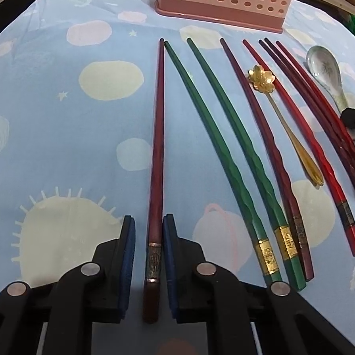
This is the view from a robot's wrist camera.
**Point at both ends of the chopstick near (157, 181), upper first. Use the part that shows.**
(161, 38) and (150, 323)

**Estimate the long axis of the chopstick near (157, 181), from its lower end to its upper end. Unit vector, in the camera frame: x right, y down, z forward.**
x=-0.01, y=-0.87, z=0.50

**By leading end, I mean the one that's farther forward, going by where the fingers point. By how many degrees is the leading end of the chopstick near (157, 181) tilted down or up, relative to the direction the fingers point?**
Up by 41°.

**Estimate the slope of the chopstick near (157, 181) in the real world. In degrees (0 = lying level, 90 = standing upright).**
0°.

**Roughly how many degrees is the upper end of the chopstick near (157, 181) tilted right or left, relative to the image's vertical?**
Right by 2°.

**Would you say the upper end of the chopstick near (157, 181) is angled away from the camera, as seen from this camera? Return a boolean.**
True

